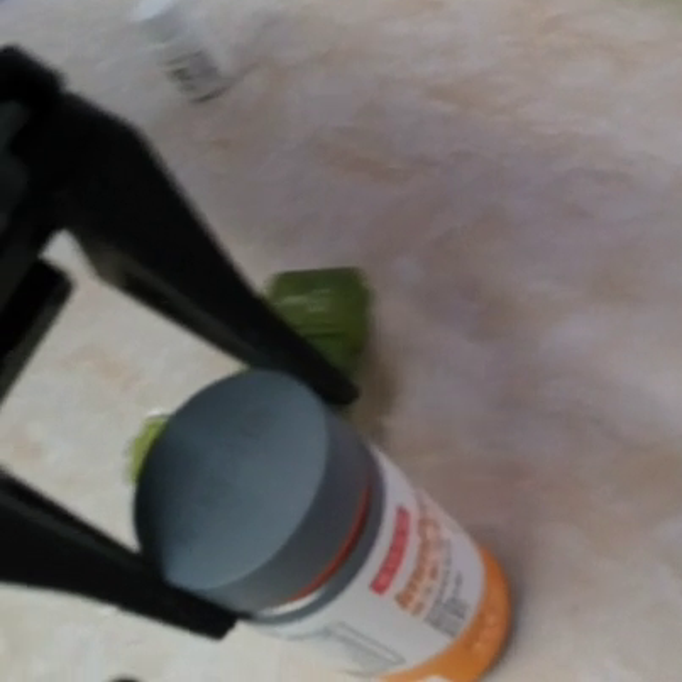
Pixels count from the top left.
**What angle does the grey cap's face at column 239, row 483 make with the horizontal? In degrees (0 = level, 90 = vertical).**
5°

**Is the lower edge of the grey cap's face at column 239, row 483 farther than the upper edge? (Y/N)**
N

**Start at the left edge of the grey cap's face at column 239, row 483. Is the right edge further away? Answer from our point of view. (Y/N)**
N

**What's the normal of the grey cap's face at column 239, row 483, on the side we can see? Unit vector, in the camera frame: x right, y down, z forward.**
(-0.40, -0.46, -0.80)

